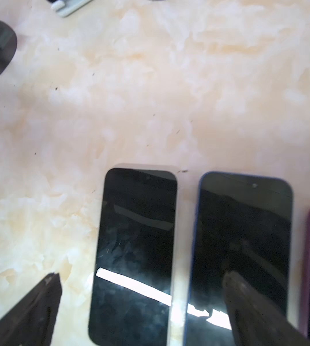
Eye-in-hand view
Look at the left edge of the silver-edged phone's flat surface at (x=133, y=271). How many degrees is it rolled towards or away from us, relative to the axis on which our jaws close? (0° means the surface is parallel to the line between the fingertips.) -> Away by 11 deg.
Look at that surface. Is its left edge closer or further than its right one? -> Further.
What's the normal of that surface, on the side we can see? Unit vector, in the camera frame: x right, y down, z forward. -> x=-0.12, y=-0.15, z=-0.98
